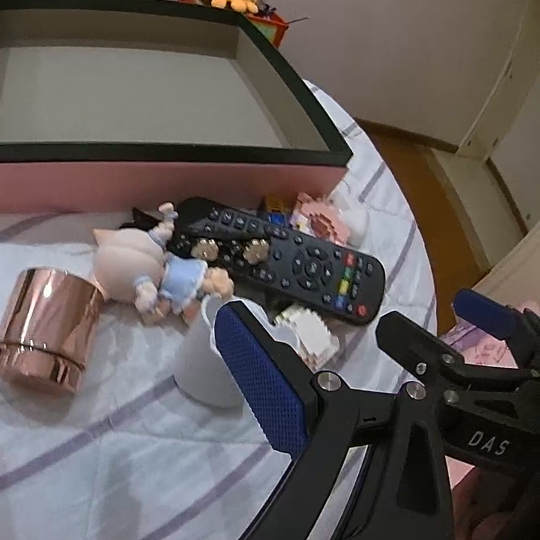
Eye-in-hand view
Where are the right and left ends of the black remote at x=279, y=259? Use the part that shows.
x=380, y=305 and x=173, y=215

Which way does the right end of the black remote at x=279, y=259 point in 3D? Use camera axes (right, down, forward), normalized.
x=0.91, y=0.39, z=0.11

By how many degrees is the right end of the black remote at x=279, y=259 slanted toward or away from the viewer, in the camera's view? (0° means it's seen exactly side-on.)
8 degrees away.

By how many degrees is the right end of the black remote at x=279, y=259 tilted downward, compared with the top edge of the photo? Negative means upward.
24

